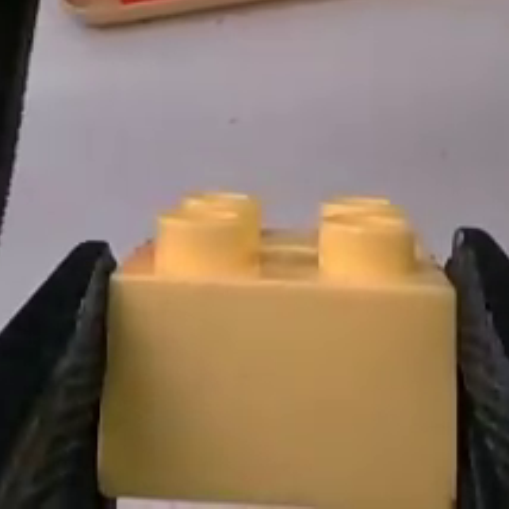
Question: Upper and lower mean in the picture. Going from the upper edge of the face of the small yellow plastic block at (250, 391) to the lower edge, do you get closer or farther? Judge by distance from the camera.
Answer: farther

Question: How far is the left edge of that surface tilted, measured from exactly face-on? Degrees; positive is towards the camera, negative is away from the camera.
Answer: -3

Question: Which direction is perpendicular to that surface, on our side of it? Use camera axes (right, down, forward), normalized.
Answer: (-0.05, 0.15, -0.99)

